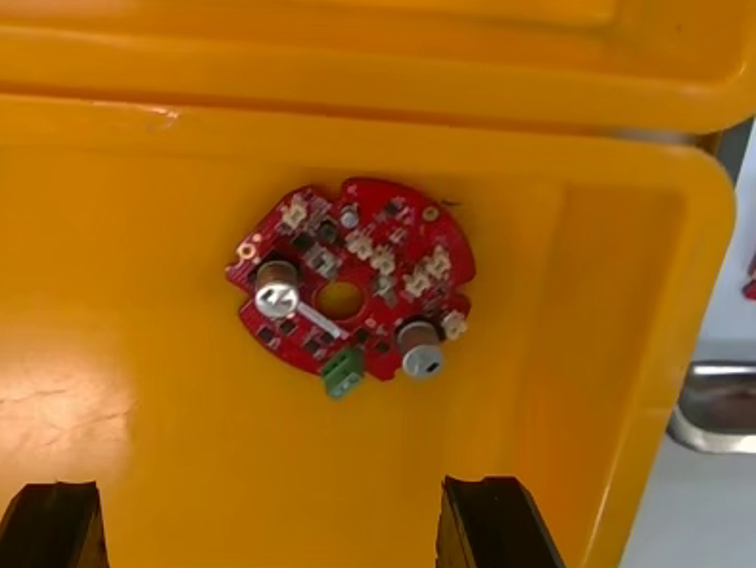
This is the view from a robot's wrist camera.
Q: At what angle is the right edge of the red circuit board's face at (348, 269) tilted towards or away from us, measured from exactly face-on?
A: away from us by 6°
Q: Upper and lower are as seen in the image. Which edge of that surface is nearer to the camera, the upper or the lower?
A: the upper edge
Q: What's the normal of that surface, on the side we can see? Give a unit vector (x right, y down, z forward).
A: [0.12, 0.58, -0.81]
